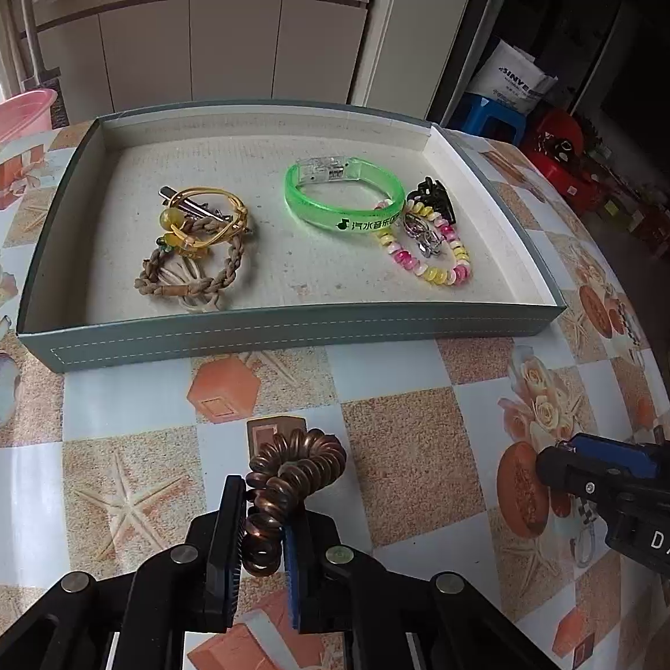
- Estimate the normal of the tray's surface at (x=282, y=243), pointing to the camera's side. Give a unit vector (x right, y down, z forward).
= x=0.24, y=-0.51, z=-0.83
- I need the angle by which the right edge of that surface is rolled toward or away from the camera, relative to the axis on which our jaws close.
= away from the camera by 3 deg
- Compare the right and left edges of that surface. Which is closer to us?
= the left edge
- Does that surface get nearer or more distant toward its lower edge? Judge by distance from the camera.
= nearer
